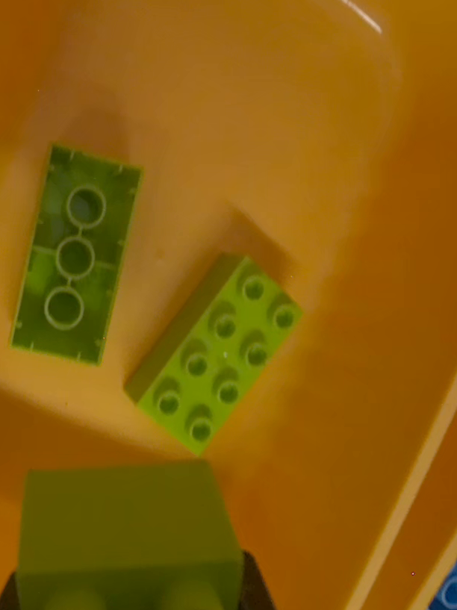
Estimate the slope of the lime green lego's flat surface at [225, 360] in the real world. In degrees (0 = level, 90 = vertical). 1 deg.
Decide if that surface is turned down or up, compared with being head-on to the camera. Down.
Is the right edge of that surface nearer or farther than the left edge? Farther.
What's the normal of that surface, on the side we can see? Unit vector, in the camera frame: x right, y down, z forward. (0.42, 0.16, -0.90)
